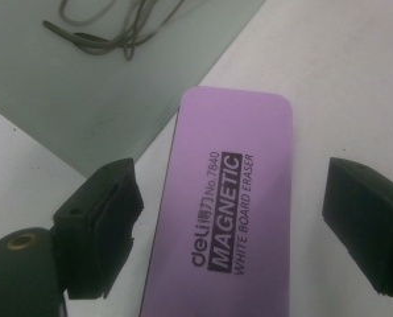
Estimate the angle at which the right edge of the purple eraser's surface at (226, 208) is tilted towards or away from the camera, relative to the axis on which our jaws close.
1° away from the camera
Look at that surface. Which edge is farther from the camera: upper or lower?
The upper edge
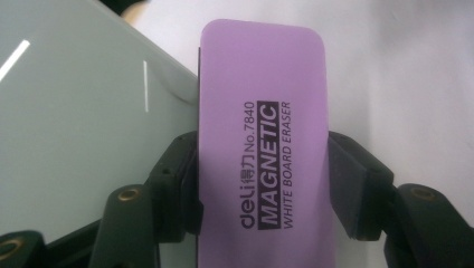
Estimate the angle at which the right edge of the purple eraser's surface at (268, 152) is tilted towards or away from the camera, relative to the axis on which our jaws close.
9° away from the camera
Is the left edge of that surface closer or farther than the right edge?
Closer
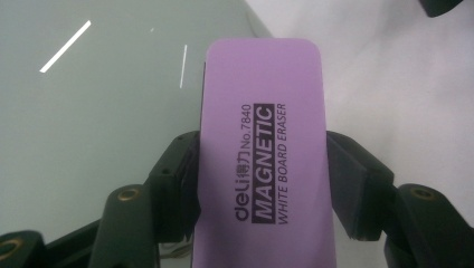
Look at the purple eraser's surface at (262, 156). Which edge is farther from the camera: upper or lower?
The upper edge
